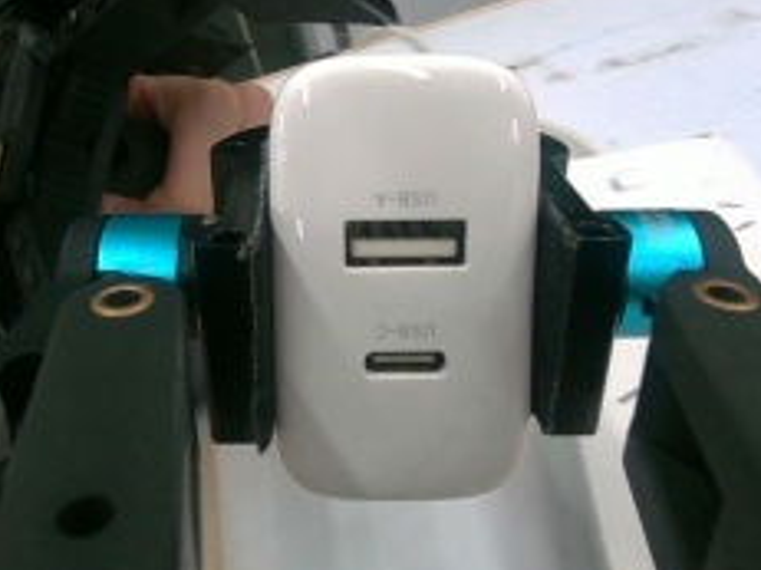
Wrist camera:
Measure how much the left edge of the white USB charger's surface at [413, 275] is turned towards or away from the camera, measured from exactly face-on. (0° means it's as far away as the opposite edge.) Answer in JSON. {"direction": "towards", "degrees": 5}
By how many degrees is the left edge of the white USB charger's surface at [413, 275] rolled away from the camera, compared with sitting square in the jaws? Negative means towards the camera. 2
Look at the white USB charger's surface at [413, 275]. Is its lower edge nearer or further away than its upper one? Further away.
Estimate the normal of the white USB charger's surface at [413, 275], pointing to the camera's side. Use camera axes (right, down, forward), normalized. [0.04, 0.18, -0.98]
